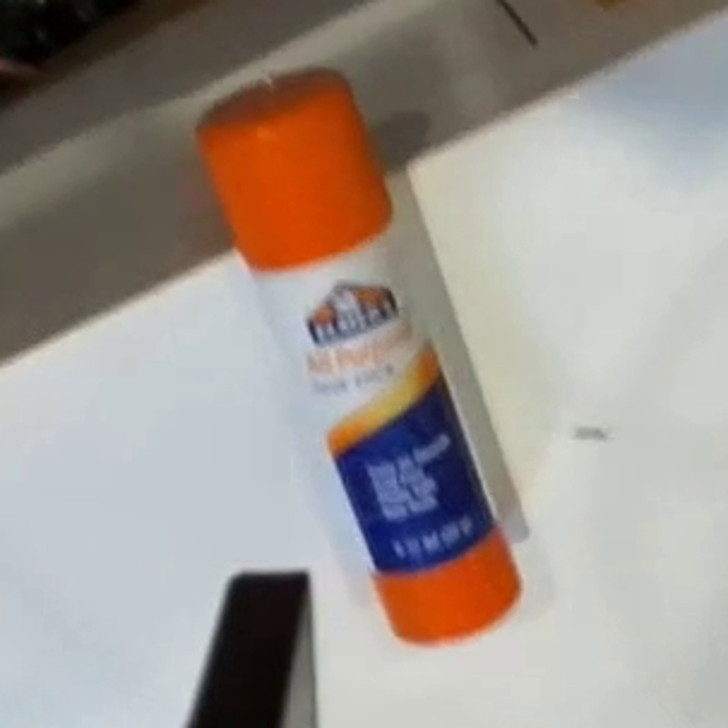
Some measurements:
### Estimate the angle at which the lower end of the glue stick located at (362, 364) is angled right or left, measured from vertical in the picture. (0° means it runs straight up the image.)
22° right

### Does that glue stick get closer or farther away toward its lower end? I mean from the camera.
Farther away

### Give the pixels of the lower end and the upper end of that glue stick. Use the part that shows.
(470, 634) and (252, 88)

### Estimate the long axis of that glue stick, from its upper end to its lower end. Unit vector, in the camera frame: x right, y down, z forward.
[0.35, 0.87, 0.34]

